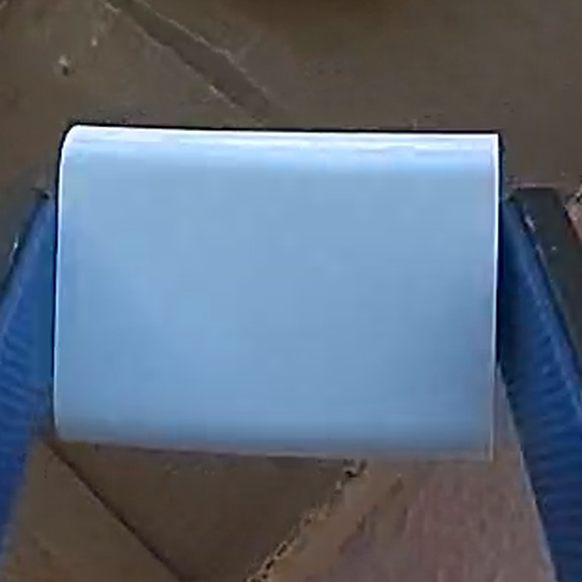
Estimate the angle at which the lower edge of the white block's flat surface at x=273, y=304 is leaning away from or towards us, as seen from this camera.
4 deg away

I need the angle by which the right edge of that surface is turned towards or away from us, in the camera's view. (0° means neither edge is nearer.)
7 deg towards

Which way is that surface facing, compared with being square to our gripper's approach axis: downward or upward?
up

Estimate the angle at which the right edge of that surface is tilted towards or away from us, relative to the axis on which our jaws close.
7 deg towards

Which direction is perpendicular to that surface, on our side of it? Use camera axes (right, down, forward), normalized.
[-0.11, 0.05, -0.99]

